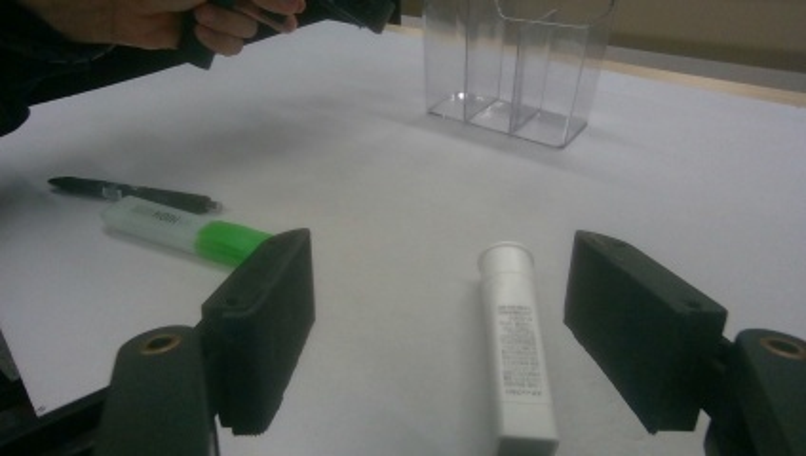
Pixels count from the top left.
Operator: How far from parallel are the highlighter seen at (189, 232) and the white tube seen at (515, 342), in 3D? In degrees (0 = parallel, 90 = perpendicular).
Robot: 73 degrees
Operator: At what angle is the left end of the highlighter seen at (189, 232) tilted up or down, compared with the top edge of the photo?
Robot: up by 16 degrees
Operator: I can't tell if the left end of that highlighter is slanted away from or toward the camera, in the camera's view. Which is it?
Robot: away from the camera
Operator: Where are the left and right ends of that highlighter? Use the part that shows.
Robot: (103, 208) and (264, 253)
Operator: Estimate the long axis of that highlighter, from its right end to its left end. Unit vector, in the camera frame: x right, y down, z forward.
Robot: (-0.92, -0.20, 0.33)
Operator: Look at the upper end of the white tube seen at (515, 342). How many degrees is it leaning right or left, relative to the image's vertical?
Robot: left by 7 degrees
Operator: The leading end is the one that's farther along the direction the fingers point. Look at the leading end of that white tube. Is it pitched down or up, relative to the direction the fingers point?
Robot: up
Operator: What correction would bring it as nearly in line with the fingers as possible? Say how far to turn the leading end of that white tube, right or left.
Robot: turn it left by 6 degrees
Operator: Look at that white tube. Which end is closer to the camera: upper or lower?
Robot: the lower end
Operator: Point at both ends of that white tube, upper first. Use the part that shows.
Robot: (504, 243) and (528, 455)
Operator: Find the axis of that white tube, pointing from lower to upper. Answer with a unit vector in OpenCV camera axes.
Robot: (0.10, -0.67, 0.74)
